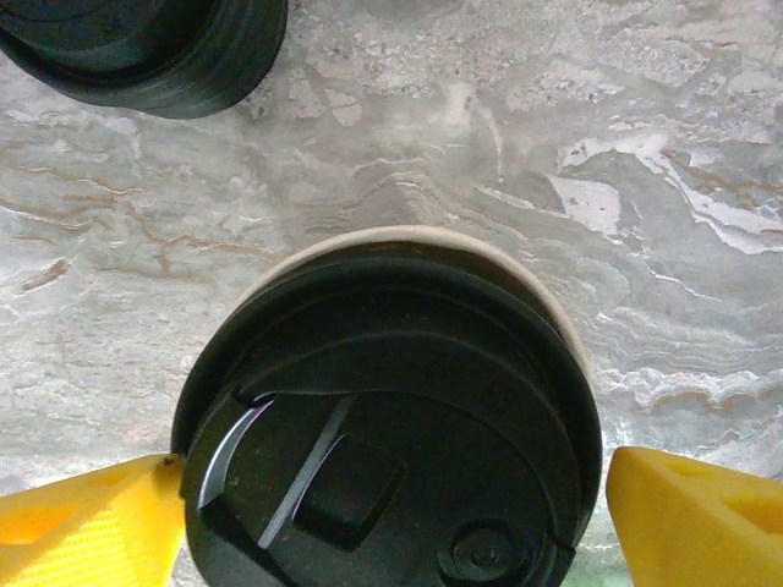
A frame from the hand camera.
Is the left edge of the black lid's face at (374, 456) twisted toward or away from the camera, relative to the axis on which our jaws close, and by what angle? 1 degree away
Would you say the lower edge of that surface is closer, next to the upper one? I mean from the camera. No
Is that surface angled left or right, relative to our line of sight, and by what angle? 4 degrees left
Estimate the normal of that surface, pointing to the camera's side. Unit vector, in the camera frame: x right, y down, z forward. x=-0.02, y=0.23, z=-0.97
